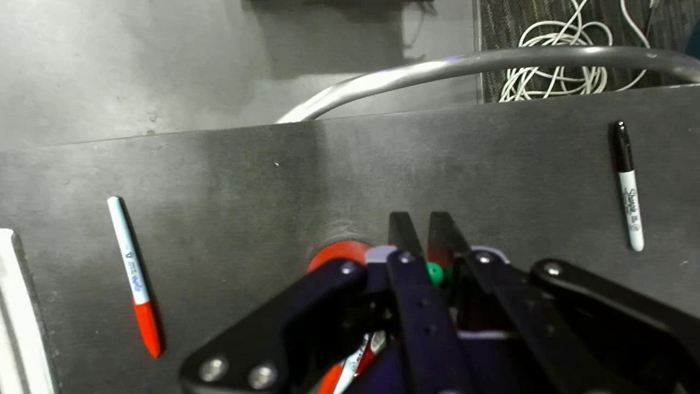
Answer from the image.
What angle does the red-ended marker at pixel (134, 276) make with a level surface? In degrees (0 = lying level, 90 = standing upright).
1°
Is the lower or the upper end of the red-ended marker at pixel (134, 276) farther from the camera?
the lower end
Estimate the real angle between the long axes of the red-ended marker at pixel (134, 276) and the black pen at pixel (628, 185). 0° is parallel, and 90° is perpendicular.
7°
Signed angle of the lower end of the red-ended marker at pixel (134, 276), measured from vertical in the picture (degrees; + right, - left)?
16
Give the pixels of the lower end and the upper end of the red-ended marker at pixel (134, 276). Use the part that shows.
(157, 357) and (112, 196)
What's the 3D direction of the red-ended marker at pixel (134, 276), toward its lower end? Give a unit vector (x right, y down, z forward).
(0.17, 0.97, 0.17)
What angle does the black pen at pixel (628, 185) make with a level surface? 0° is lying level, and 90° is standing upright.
0°
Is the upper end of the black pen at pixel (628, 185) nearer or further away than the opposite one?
nearer
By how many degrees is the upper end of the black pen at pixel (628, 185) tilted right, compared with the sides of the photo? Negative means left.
-9
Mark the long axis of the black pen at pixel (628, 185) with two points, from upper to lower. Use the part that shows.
(617, 121) and (639, 250)
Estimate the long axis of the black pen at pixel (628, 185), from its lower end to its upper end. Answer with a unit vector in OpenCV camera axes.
(-0.29, -0.94, -0.19)
